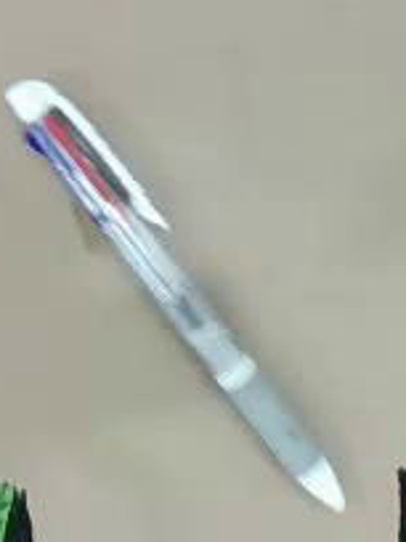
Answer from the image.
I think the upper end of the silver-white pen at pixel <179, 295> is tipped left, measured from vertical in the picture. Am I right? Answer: yes
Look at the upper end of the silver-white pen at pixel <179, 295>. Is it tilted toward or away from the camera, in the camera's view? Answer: toward the camera
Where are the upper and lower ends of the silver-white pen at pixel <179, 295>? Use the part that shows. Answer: <20, 78> and <339, 512>
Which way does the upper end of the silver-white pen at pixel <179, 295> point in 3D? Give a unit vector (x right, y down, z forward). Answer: (-0.57, -0.78, -0.26)
